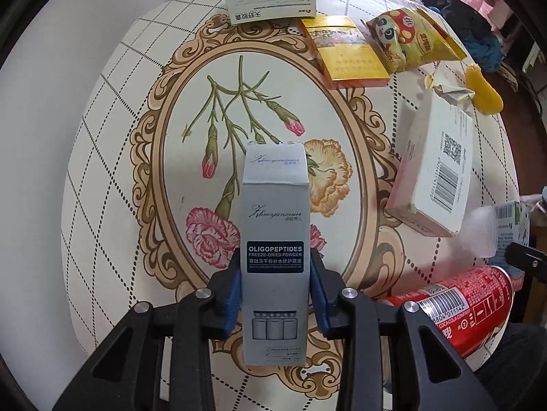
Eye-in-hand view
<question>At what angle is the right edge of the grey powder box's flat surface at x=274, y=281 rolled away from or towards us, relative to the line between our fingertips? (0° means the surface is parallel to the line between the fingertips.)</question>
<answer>3° towards</answer>
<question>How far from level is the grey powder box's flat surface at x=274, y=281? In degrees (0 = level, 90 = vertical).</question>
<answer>2°</answer>
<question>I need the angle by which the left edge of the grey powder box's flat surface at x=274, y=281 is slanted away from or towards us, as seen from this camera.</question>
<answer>3° away</answer>
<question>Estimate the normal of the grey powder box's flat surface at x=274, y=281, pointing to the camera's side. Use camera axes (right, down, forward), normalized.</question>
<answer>x=-0.05, y=-0.13, z=-0.99</answer>
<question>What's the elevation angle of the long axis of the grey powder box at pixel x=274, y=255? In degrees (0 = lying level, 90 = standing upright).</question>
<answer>3°</answer>
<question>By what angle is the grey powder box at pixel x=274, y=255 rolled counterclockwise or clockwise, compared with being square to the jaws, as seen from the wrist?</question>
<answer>2° CCW</answer>
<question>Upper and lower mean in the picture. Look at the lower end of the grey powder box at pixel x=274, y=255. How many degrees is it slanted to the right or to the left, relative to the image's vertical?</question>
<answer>1° right</answer>
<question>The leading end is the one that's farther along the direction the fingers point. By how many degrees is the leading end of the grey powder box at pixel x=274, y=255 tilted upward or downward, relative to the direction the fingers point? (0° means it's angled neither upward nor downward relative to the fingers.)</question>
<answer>64° up</answer>
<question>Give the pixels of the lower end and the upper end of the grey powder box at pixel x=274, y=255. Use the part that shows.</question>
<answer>x=276, y=366 and x=272, y=143</answer>
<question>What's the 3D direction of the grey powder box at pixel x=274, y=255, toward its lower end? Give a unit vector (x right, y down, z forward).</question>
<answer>x=0.02, y=0.99, z=-0.16</answer>
